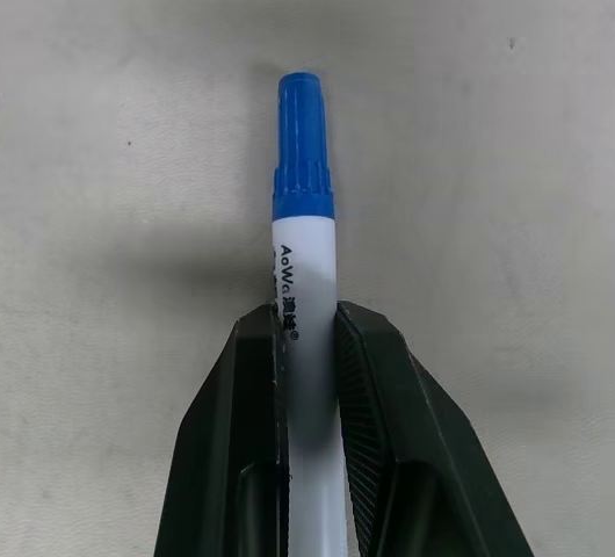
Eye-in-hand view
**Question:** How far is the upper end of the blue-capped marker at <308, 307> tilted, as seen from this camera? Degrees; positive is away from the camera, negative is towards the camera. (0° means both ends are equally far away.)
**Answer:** 4

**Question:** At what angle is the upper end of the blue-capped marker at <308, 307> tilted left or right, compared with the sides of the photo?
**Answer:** 2° left

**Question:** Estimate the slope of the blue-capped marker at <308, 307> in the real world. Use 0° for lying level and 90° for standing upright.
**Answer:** 3°

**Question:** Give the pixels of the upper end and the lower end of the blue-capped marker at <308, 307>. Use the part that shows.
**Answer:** <298, 73> and <318, 556>

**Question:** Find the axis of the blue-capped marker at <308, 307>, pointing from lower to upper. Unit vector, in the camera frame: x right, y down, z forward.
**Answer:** [-0.04, -0.99, 0.11]

